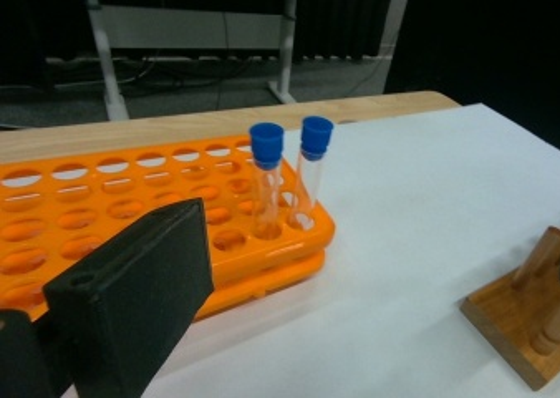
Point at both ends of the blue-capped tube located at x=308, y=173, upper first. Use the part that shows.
x=319, y=116 and x=298, y=229
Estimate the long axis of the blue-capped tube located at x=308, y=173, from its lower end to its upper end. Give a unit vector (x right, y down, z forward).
[0.09, -0.73, -0.68]
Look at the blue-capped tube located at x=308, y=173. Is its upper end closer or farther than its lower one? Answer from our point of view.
Closer
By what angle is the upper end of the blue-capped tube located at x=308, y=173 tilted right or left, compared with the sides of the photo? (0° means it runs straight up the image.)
10° right
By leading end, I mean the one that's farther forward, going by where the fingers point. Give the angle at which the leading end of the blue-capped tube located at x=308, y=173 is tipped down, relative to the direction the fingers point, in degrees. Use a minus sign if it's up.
66
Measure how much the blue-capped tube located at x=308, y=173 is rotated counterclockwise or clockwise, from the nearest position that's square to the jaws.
14° clockwise
